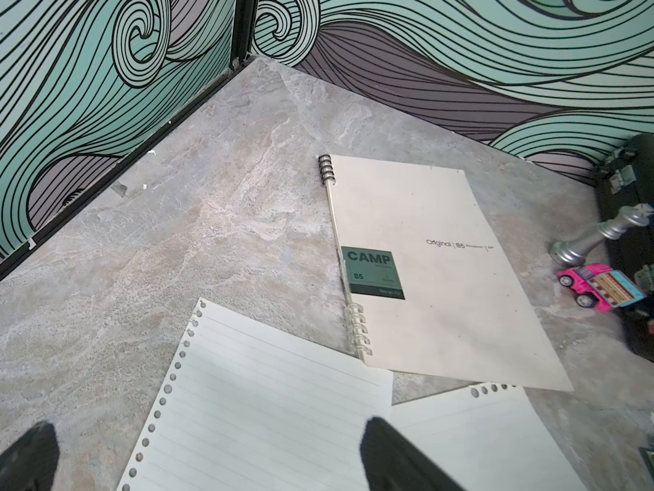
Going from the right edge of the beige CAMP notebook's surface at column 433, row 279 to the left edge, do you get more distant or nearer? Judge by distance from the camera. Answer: Nearer.
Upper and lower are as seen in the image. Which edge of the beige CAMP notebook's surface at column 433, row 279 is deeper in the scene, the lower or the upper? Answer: Upper.
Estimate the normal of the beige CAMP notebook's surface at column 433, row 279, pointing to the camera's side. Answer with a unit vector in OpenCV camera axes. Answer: (0.35, -0.57, -0.74)
